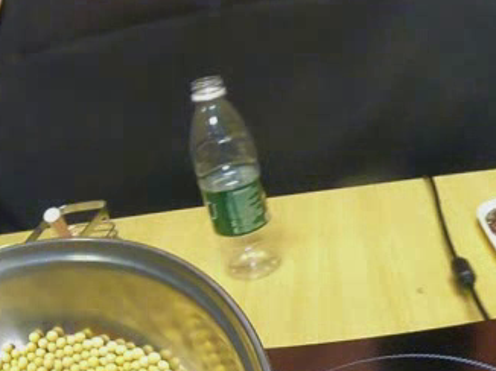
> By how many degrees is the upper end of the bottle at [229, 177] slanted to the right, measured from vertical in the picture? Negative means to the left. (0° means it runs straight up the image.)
-13
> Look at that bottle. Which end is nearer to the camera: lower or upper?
the upper end
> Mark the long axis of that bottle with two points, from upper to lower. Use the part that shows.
[207, 76] and [255, 278]
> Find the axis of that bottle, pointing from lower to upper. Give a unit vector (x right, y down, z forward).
x=-0.19, y=-0.95, z=-0.26
